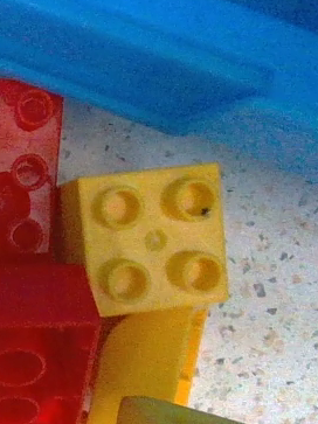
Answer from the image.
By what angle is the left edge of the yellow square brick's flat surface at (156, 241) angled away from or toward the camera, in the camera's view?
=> 21° toward the camera.
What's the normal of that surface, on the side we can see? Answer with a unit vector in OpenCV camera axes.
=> (0.37, -0.01, -0.93)
